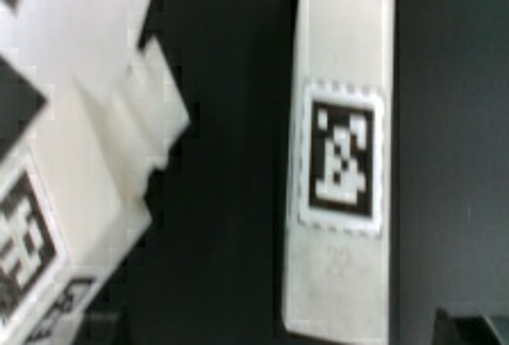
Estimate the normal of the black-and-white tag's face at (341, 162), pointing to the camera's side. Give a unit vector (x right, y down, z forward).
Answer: (-0.03, -0.14, -0.99)
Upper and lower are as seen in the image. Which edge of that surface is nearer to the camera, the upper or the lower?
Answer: lower
